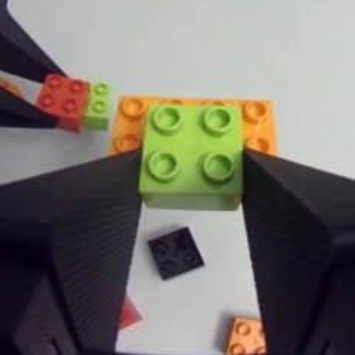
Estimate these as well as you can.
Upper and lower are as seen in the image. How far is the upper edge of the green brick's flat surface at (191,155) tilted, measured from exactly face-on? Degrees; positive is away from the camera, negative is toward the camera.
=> 18
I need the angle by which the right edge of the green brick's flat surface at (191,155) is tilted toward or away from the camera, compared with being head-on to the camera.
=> Toward by 2°
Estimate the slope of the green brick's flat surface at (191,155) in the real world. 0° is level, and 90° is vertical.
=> 6°
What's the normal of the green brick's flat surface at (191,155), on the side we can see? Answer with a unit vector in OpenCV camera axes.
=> (-0.08, -0.24, -0.97)
